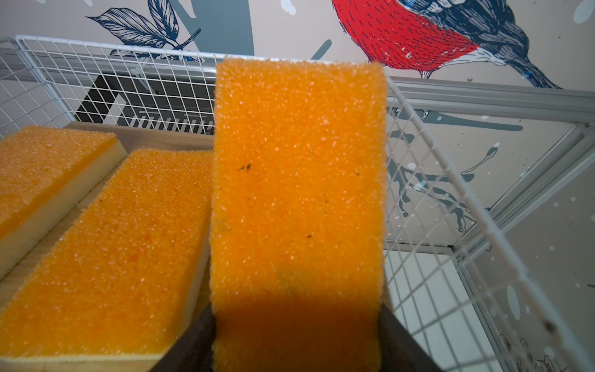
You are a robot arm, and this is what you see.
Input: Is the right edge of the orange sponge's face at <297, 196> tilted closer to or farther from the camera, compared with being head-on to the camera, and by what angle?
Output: 0 degrees.
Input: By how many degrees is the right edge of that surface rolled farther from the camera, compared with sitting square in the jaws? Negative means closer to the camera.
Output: -1
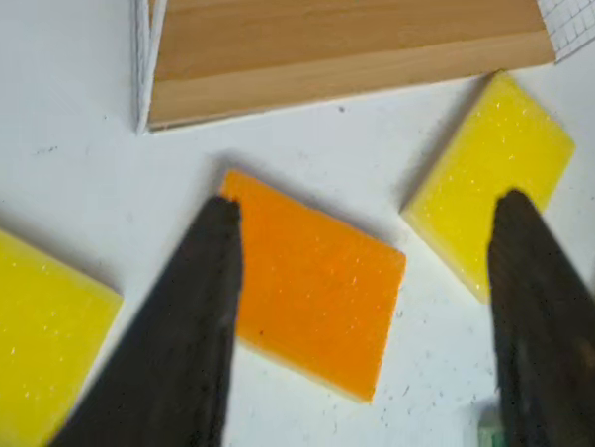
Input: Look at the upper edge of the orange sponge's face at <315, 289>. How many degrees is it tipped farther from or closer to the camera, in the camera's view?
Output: Farther by 2 degrees.
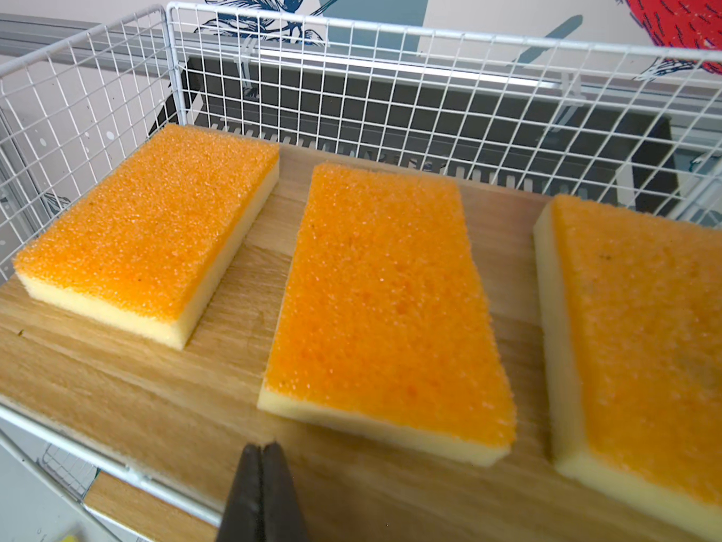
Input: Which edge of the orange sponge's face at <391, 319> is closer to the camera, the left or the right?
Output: Left.
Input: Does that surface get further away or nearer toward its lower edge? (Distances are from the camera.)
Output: Nearer.
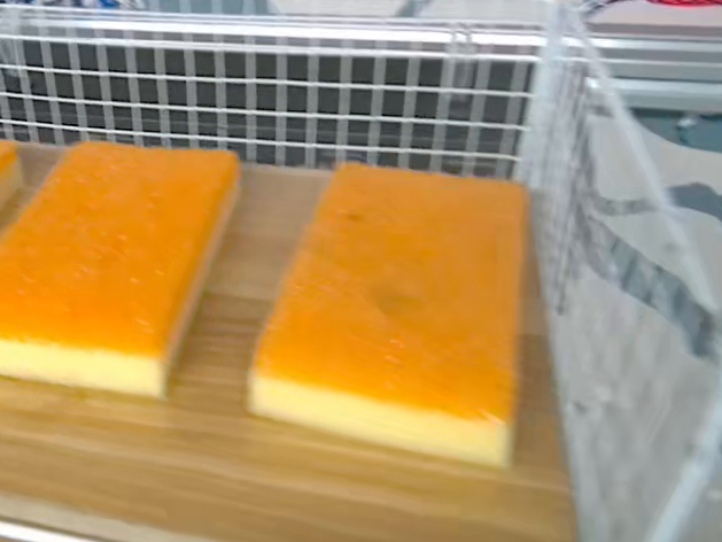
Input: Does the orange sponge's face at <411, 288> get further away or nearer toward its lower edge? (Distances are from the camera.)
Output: Nearer.
